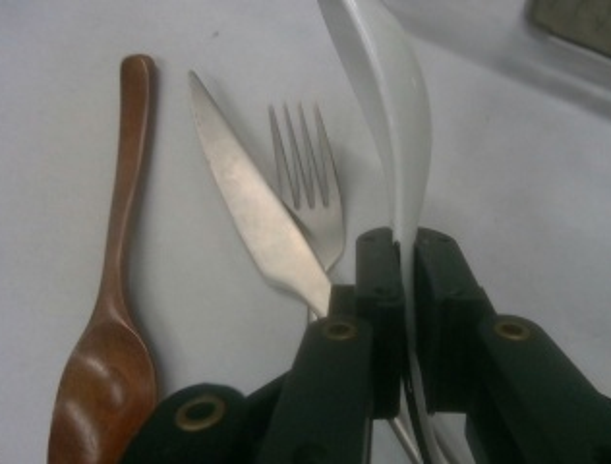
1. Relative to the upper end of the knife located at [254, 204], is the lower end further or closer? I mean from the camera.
Closer
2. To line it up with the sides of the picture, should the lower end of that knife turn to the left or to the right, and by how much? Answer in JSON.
{"turn": "left", "degrees": 31}
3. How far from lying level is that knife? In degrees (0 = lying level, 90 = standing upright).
4°
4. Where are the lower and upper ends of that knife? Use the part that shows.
[321, 317] and [179, 77]
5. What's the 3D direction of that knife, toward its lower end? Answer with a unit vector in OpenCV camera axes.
(0.49, 0.78, -0.39)
